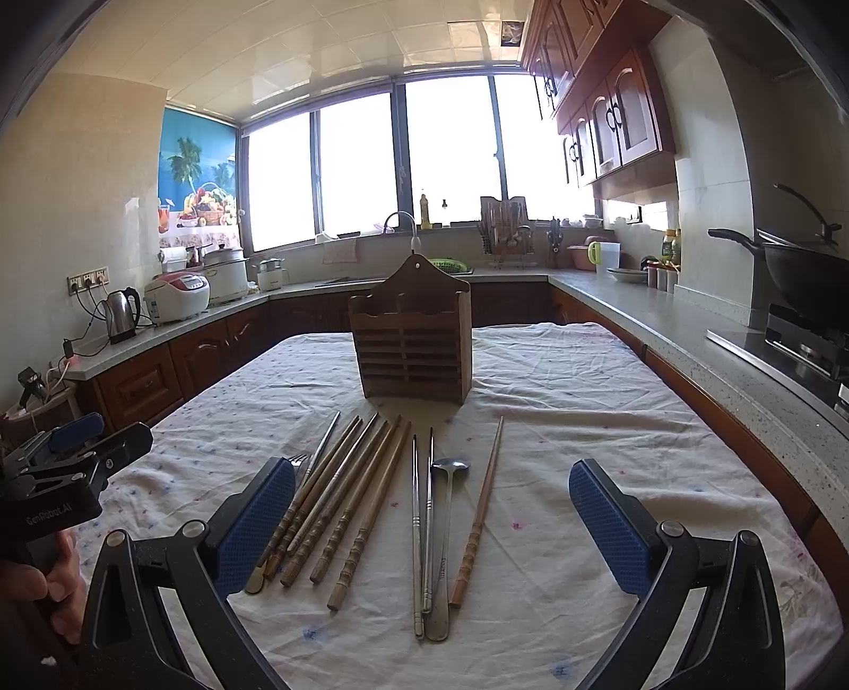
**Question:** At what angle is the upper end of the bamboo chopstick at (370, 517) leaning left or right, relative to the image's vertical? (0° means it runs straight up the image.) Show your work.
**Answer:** Ends: upper (408, 421); lower (332, 610)
Result: Right by 22 degrees.

